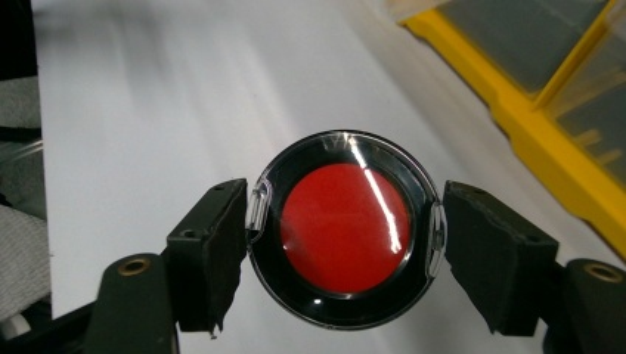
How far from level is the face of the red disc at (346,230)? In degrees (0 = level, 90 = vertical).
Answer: 21°.
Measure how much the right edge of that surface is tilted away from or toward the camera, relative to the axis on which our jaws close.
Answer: 5° toward the camera.
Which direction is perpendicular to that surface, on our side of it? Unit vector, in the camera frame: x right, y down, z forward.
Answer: x=-0.09, y=-0.10, z=-0.99
